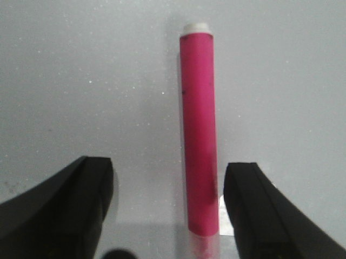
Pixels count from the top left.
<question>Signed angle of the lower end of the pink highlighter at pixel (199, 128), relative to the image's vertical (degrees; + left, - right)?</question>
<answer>-3</answer>
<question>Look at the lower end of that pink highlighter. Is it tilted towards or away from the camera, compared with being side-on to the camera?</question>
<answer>away</answer>
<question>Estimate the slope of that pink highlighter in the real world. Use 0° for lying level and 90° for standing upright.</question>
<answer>2 degrees</answer>
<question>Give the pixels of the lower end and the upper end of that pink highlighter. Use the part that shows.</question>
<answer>(204, 236) and (195, 23)</answer>
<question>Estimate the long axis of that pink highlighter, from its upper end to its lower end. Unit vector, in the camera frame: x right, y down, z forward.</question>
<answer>[0.05, 0.99, 0.15]</answer>
